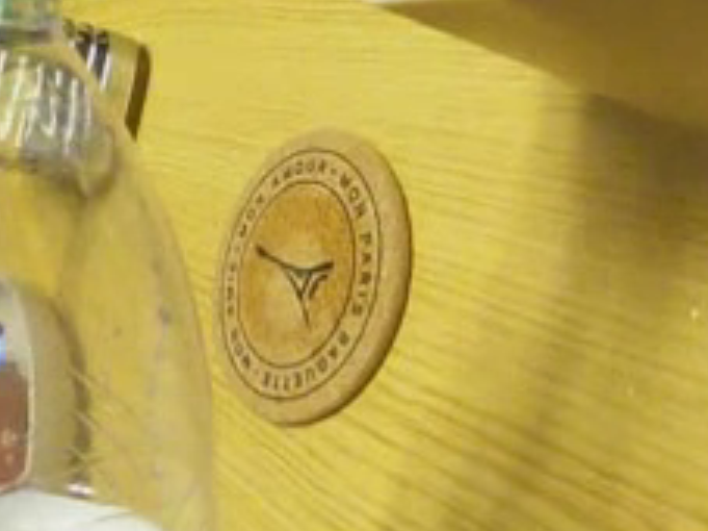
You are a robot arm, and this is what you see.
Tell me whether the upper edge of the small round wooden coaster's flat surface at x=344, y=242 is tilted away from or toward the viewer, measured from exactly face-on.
Away.
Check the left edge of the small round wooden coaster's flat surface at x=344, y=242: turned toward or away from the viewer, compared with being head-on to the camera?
Away.
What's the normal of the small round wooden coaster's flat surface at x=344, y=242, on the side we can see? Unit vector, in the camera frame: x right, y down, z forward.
[-0.68, -0.22, -0.70]
